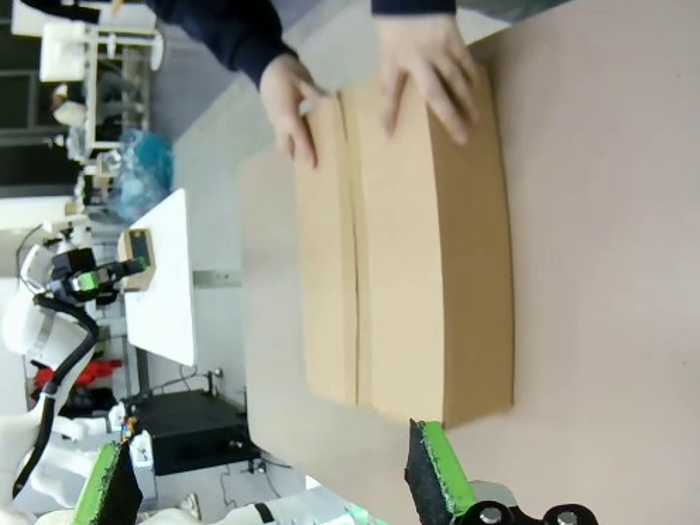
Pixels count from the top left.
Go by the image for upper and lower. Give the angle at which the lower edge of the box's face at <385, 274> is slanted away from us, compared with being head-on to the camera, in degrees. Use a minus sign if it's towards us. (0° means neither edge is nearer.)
3

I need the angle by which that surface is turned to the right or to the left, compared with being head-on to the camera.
Left by 51 deg.

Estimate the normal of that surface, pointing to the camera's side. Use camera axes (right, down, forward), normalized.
(-0.82, 0.03, -0.57)

